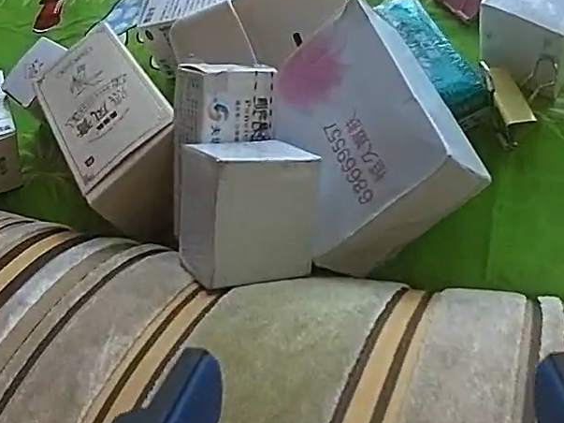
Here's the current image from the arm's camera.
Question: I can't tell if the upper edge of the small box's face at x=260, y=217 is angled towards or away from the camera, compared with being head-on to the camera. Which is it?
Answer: Towards the camera.

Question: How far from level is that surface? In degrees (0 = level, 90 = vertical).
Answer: 64°.

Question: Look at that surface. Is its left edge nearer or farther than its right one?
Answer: Nearer.

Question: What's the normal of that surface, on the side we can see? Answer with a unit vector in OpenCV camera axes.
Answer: (0.48, 0.27, -0.84)

